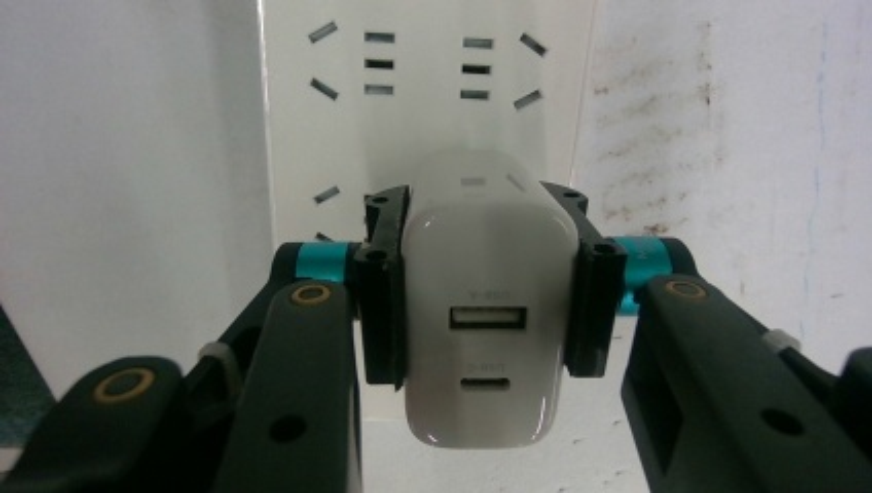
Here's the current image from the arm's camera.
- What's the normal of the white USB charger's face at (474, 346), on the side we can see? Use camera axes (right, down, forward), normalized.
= (0.01, 0.32, -0.95)
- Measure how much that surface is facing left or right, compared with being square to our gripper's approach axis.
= 0 degrees
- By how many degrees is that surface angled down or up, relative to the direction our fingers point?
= 1 degree down
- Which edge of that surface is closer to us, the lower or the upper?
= upper
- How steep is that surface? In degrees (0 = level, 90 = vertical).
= 1 degree
